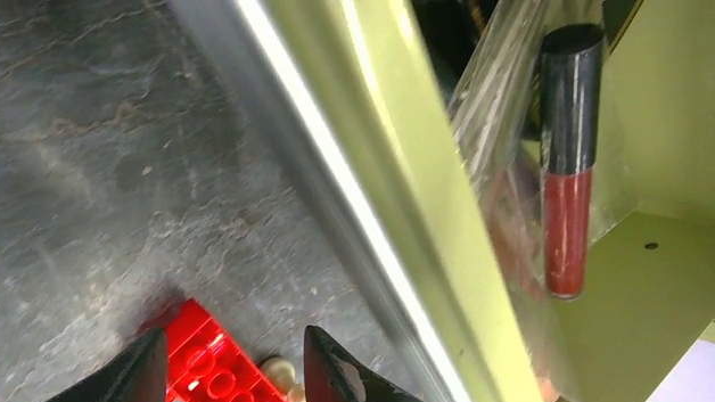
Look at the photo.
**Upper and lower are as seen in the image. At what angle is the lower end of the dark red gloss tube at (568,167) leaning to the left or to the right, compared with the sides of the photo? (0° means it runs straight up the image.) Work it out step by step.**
Ends: lower (564,299); upper (571,24)
Result: To the left by 2°

